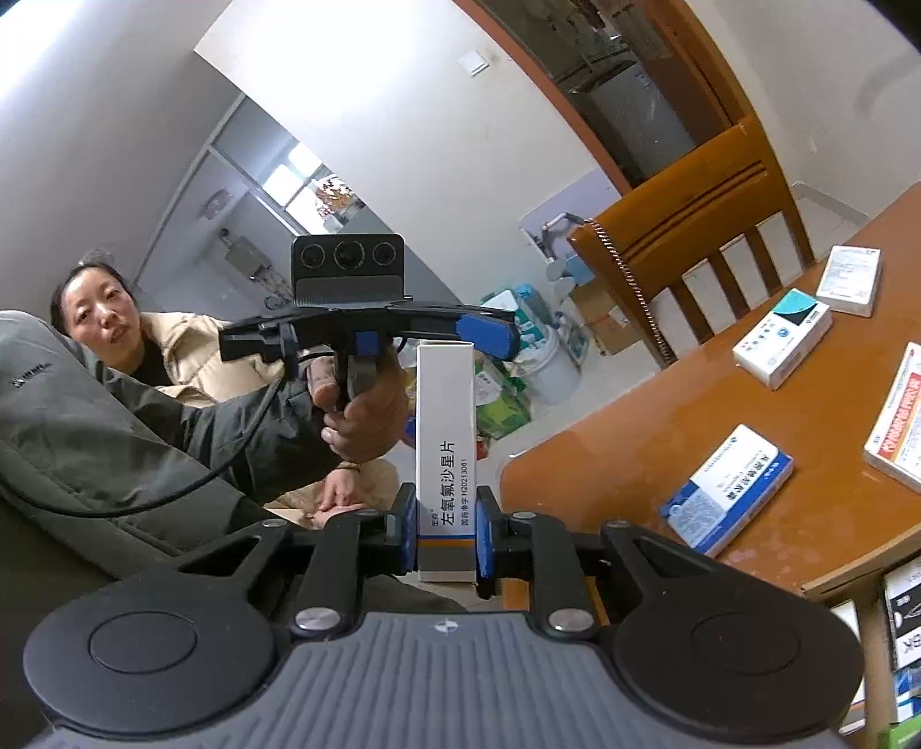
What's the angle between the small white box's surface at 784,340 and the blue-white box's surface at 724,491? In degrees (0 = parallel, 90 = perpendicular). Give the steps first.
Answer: Normal (right, down, forward): (-0.64, -0.64, -0.43)
Other normal: (-0.63, -0.66, -0.40)
Result: 2 degrees
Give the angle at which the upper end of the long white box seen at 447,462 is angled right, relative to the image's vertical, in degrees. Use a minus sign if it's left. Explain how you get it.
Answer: Ends: upper 448,341; lower 446,581
Result: 1
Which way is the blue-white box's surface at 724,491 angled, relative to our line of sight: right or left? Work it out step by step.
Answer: Normal (right, down, forward): (-0.63, -0.66, -0.40)
Result: left
